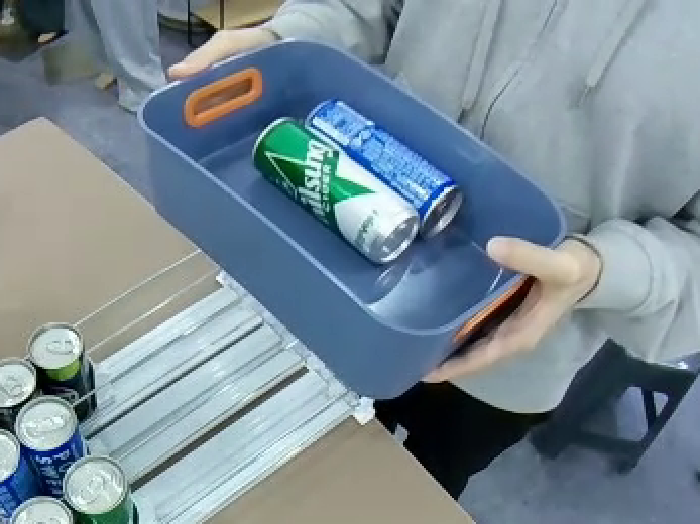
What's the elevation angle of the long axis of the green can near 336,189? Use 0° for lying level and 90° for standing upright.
1°.

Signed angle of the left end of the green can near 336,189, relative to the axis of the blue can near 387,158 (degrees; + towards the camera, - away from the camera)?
-1

